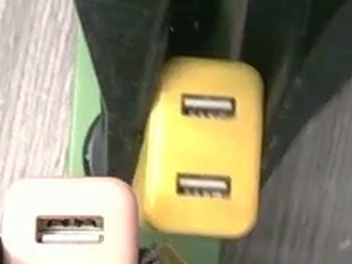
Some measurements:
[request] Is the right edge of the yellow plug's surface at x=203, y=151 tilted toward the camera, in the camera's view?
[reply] no
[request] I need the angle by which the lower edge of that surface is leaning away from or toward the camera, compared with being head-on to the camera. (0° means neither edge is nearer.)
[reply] 2° toward the camera
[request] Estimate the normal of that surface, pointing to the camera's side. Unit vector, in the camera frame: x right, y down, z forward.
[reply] (0.19, -0.05, -0.98)
